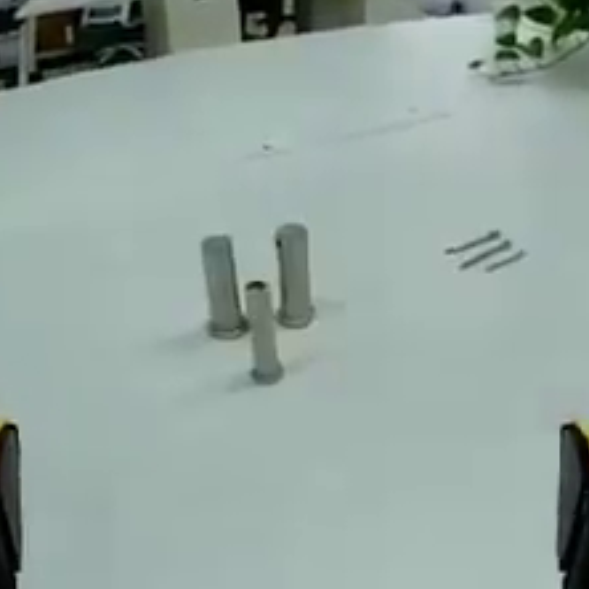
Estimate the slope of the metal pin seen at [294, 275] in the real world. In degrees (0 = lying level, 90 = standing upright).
88°
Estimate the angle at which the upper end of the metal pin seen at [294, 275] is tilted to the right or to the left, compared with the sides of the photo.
2° to the left
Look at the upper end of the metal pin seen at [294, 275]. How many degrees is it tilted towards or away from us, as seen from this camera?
34° towards us
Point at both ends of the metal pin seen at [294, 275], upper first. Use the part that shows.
[292, 223] and [296, 327]
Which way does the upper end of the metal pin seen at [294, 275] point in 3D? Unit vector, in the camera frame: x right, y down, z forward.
(-0.03, -0.82, -0.58)
